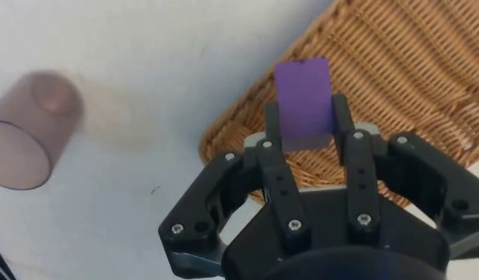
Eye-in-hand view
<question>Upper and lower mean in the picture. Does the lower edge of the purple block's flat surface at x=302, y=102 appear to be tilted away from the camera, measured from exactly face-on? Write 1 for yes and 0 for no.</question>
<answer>0</answer>
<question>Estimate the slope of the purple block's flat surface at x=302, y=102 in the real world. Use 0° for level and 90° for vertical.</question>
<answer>41 deg.</answer>
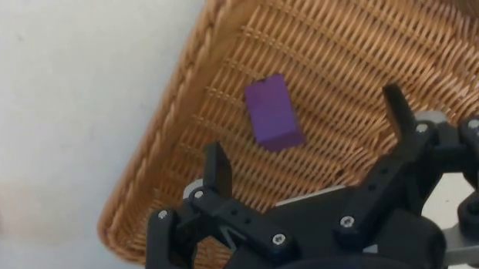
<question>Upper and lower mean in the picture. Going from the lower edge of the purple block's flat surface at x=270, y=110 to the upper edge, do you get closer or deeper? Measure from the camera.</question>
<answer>Deeper.</answer>
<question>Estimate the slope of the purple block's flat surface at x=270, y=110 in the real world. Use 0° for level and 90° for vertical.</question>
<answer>46 deg.</answer>
